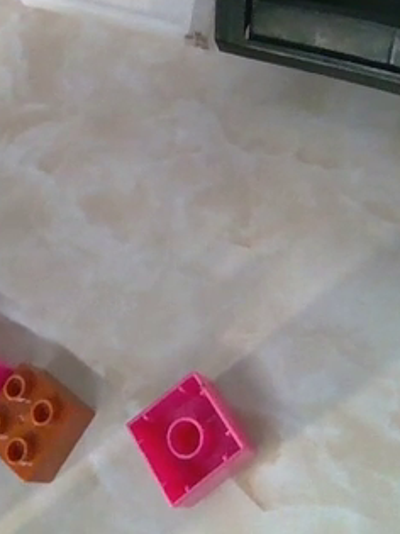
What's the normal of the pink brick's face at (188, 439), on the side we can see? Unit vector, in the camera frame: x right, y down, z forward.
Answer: x=-0.19, y=-0.32, z=-0.93
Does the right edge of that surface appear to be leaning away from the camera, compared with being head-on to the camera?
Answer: No
